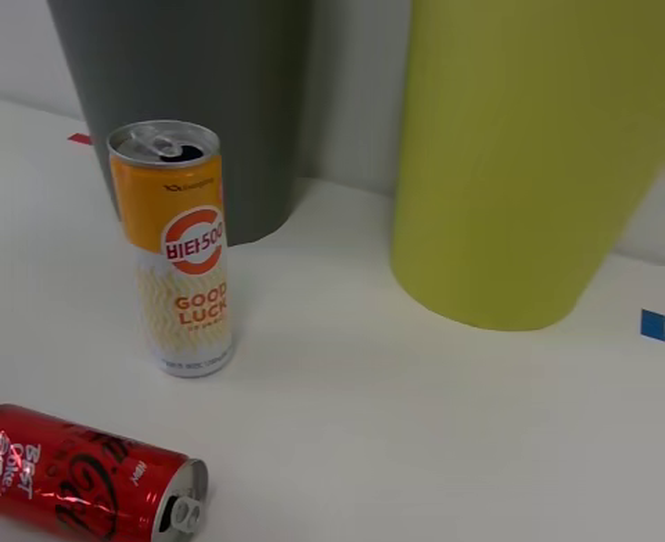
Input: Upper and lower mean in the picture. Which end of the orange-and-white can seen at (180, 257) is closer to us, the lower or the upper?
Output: the upper end
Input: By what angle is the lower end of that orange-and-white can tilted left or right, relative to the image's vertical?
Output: right by 10 deg
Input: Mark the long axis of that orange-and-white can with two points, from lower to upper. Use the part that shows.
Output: (201, 375) and (156, 121)
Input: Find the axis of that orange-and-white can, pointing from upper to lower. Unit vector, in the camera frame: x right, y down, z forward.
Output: (-0.05, 0.85, 0.52)
